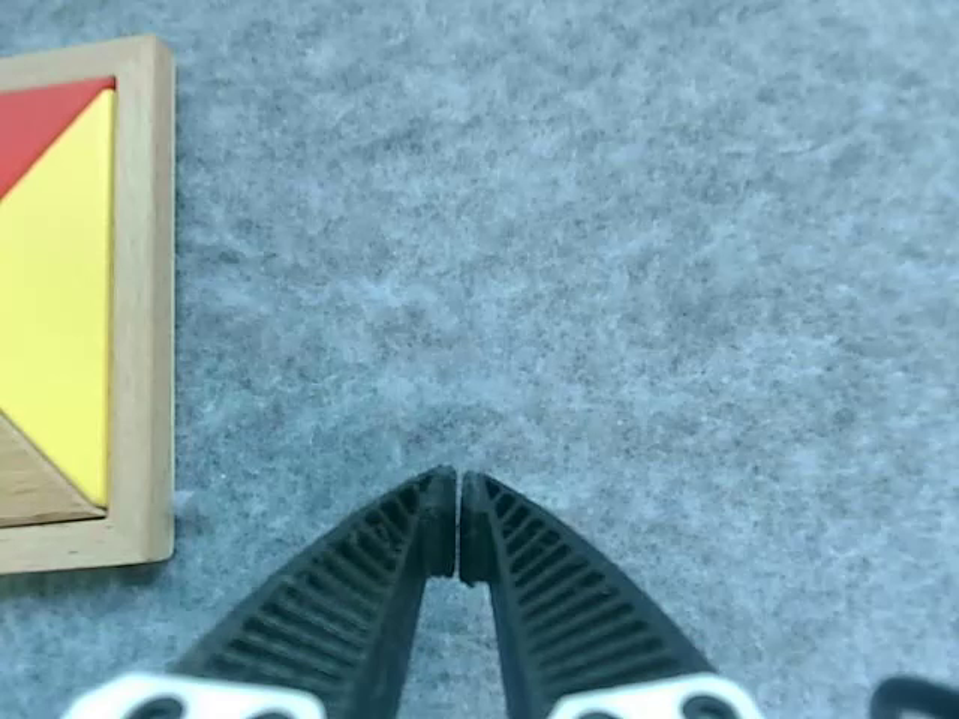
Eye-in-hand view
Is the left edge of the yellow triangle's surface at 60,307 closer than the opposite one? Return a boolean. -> False
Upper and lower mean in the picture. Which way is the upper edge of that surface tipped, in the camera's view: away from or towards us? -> Away from us
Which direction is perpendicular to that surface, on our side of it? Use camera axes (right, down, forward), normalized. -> (-0.11, -0.18, -0.98)
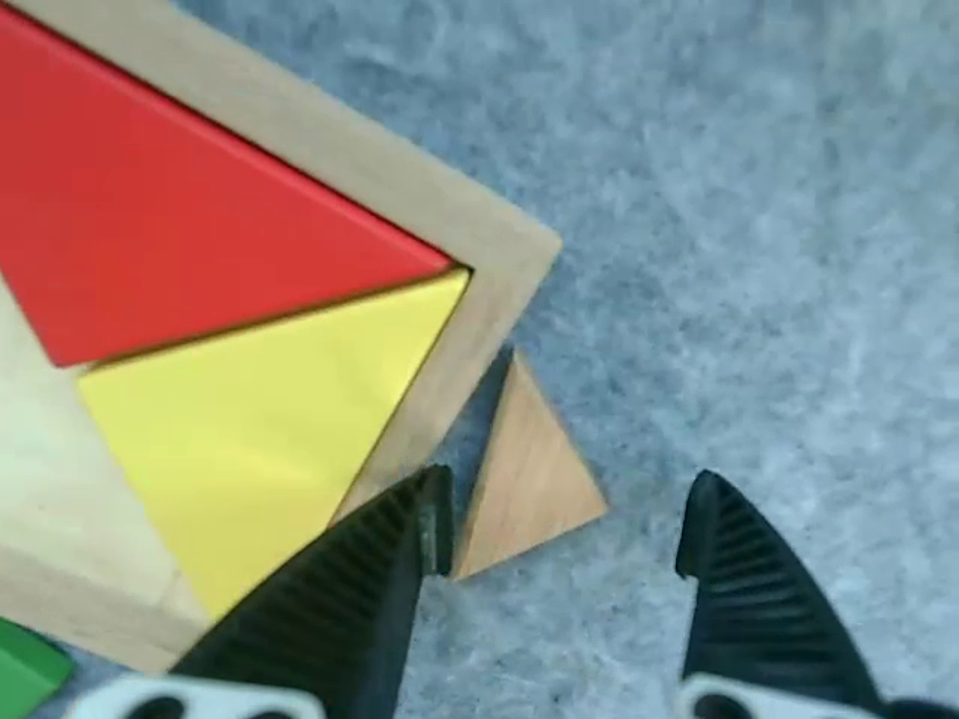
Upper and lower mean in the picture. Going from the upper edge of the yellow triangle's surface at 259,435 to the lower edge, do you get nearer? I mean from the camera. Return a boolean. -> False
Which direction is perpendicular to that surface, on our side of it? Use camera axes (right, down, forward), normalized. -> (-0.06, 0.38, -0.92)
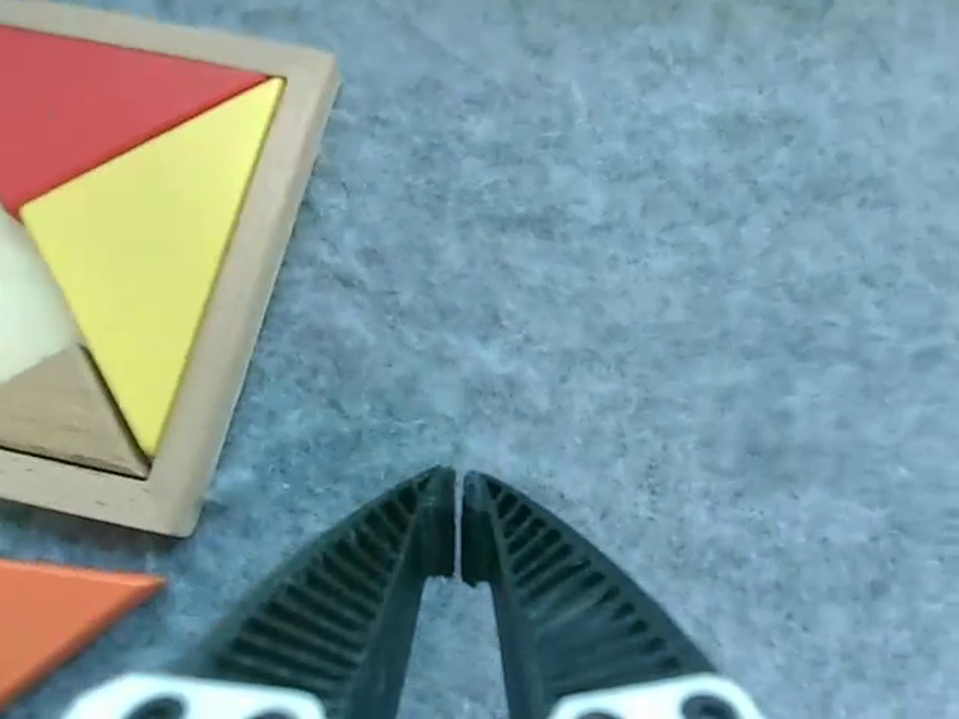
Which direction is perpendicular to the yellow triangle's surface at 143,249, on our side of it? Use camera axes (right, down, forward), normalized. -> (-0.01, -0.29, -0.96)
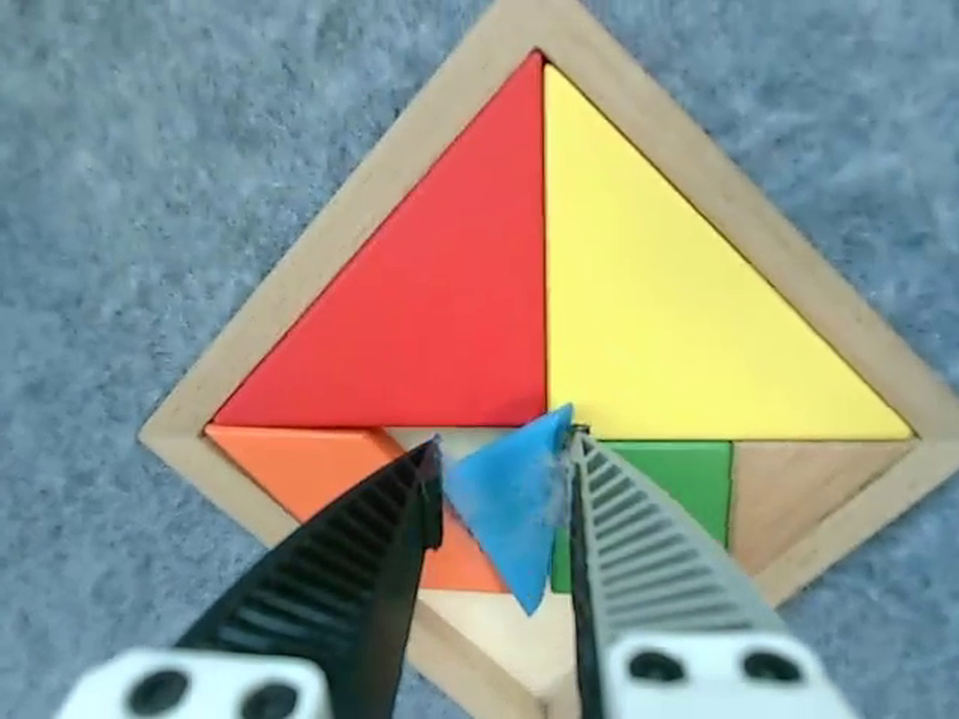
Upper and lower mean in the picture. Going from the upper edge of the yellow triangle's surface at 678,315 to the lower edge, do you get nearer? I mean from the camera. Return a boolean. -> False
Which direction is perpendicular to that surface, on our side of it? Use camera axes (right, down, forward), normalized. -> (-0.09, 0.26, -0.96)
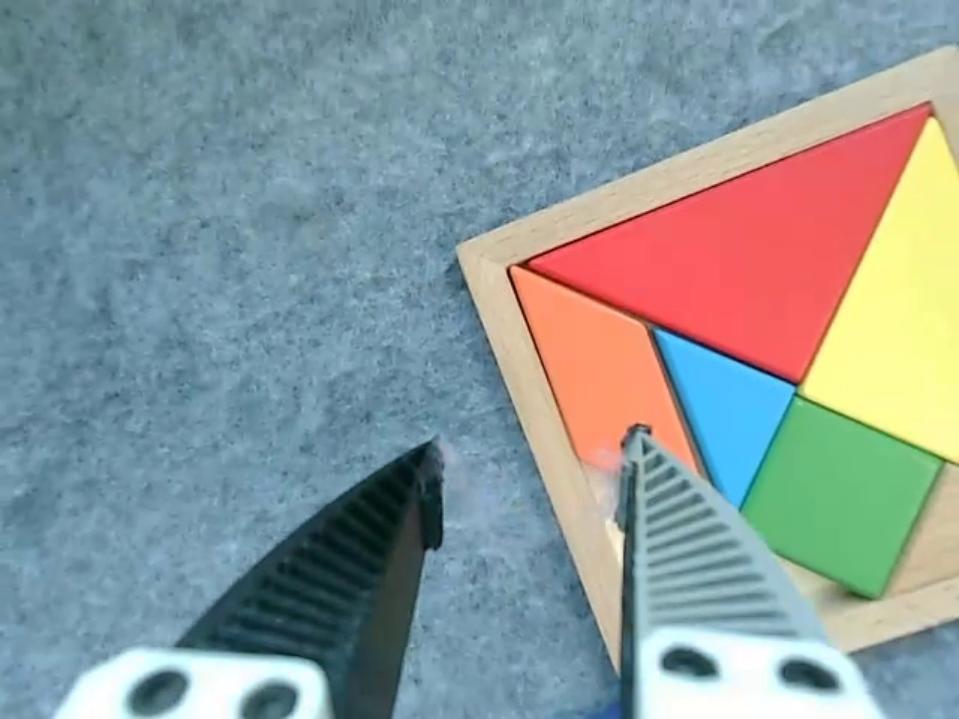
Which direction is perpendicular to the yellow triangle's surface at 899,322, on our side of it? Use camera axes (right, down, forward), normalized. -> (-0.14, 0.02, -0.99)
